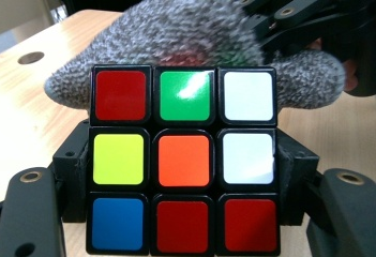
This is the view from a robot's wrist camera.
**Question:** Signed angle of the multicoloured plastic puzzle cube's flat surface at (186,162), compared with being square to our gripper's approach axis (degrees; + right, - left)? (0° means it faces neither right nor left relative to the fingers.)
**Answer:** -4

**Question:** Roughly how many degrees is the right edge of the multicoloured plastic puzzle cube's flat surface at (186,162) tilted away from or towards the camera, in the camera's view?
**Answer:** 6 degrees away

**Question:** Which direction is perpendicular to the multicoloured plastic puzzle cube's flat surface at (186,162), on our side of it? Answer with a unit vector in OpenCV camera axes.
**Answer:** (0.10, -0.07, -0.99)

